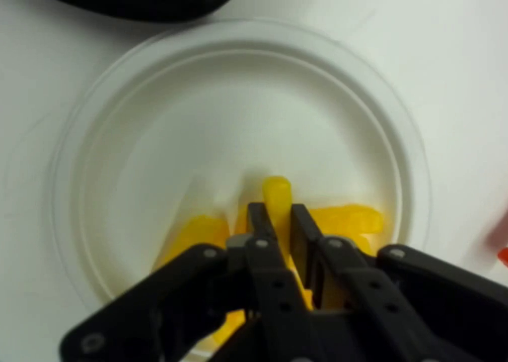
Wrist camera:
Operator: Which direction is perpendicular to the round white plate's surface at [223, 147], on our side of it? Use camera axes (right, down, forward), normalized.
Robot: (0.10, 0.23, -0.97)
